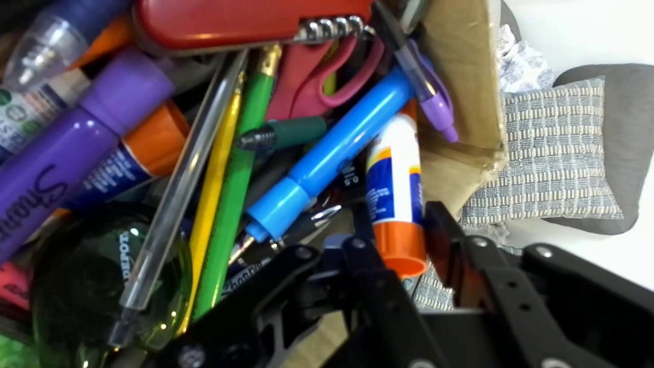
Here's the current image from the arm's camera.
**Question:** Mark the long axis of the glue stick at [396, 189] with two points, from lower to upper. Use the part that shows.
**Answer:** [401, 278] and [392, 102]

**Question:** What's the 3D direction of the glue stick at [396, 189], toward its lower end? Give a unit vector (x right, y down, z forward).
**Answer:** [-0.06, 0.85, -0.53]

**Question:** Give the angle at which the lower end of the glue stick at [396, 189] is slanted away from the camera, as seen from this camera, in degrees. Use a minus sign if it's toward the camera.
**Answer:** -33

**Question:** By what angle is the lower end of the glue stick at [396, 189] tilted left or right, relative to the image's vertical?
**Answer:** 3° right

